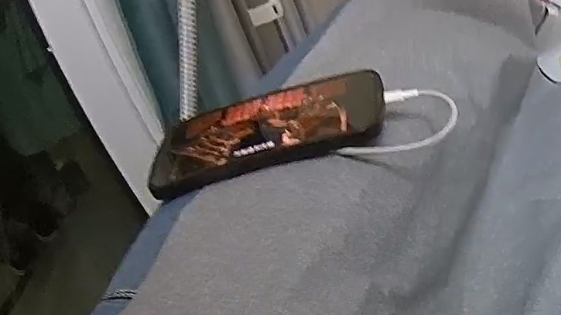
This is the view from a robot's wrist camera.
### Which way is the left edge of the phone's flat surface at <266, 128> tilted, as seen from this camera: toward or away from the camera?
Away.

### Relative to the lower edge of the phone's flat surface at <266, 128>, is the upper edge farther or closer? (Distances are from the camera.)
Farther.

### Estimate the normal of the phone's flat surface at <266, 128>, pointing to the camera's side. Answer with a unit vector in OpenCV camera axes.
x=-0.32, y=-0.76, z=-0.56

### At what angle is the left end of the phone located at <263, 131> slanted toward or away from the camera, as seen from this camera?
15° away.

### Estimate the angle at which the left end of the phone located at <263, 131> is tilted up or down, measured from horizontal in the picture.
17° down.

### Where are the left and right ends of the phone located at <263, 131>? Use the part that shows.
<145, 172> and <385, 100>

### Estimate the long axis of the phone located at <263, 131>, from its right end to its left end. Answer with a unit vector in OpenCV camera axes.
x=-0.95, y=0.23, z=0.22

